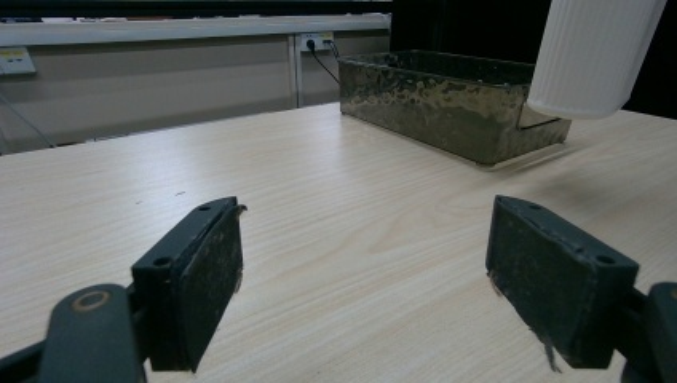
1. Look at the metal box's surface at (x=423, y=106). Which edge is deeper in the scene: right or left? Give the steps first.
Normal (right, down, forward): [-0.80, 0.31, -0.51]
Result: Left
